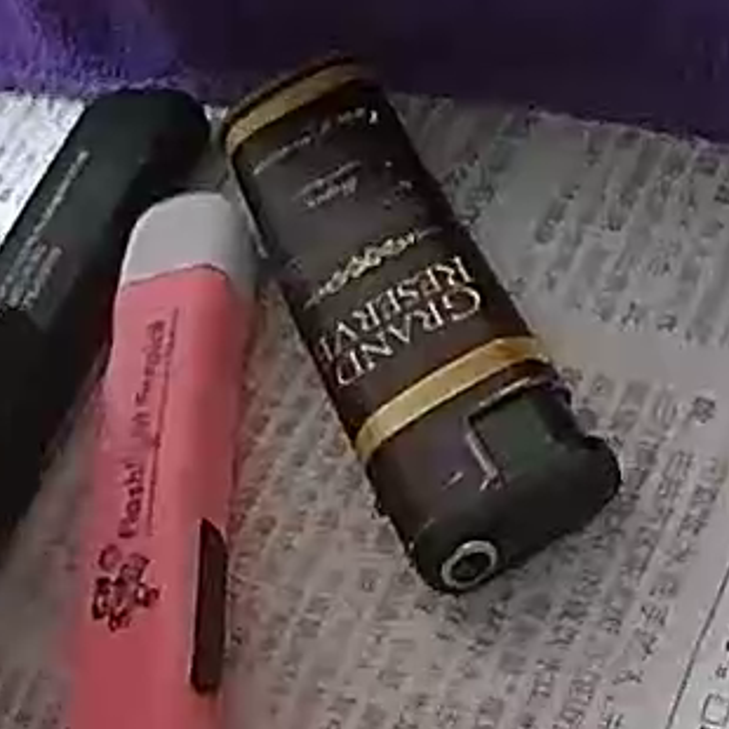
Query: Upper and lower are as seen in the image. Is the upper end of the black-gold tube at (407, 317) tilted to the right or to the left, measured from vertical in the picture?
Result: Left.
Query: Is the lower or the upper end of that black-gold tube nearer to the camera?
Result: The lower end.
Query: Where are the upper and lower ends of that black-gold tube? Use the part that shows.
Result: (293, 75) and (533, 553)
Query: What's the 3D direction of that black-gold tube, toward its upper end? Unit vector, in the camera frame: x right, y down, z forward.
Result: [-0.33, -0.67, 0.67]
